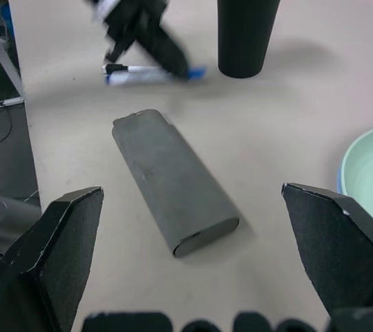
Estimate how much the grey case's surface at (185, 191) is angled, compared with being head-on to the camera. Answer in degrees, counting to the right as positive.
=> -2
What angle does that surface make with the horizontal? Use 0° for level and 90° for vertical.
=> 7°
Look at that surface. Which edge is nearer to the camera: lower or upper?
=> Lower
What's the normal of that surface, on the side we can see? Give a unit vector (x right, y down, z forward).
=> x=-0.02, y=-0.69, z=-0.73
